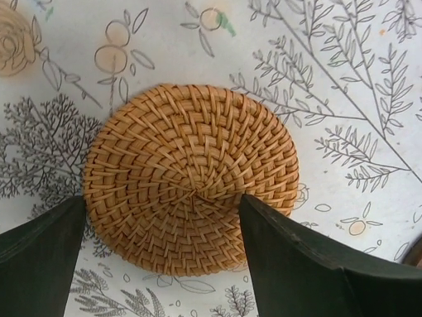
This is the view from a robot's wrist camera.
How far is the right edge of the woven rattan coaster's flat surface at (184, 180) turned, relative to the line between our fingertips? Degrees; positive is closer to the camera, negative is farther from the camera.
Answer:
-4
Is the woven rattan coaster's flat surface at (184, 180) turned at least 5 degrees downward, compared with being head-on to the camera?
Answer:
Yes.
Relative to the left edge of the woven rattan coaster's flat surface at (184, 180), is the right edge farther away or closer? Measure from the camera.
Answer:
Farther away.
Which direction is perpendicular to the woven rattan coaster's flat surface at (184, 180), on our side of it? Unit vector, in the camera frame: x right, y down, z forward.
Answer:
[0.20, 0.30, -0.93]
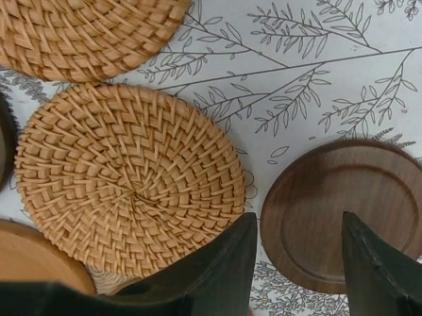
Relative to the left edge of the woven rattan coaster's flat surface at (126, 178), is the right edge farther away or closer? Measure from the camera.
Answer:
Closer.
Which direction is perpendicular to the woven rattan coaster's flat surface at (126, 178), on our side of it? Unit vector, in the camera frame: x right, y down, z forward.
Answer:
[-0.12, 0.39, -0.91]
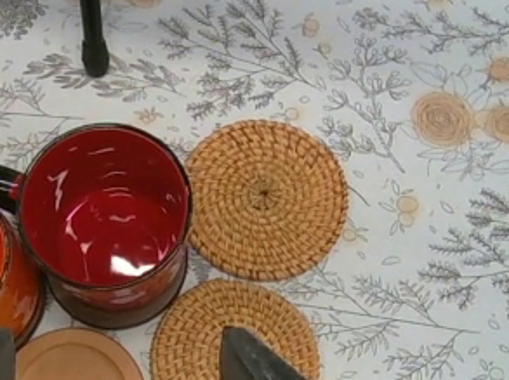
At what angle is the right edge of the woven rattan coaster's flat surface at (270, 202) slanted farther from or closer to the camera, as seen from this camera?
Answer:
8 degrees farther.
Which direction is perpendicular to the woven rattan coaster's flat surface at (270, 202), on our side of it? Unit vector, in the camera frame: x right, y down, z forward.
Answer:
[0.11, -0.37, -0.92]
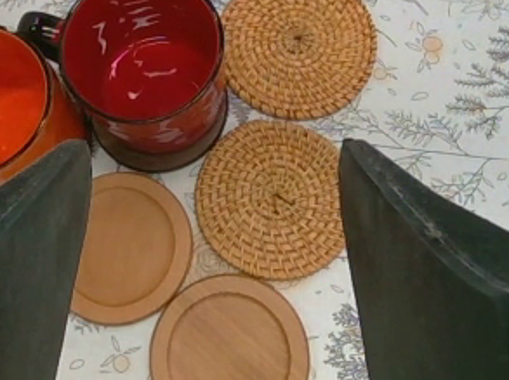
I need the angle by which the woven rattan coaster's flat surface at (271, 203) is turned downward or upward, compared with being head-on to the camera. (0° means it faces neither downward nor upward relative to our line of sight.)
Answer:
11 degrees up.
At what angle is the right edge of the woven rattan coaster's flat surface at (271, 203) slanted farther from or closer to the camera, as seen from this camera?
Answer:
2 degrees farther.
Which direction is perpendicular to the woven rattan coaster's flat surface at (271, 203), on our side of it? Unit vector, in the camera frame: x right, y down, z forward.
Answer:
[0.00, -0.21, -0.98]
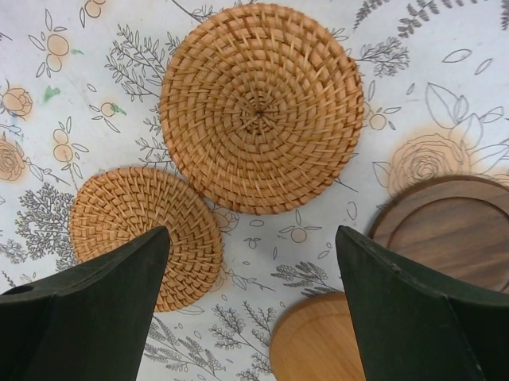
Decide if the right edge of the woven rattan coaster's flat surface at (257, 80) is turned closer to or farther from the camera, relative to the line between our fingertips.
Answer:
Closer.
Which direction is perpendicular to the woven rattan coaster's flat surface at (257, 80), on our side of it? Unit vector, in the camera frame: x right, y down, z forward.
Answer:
[-0.15, 0.25, -0.96]
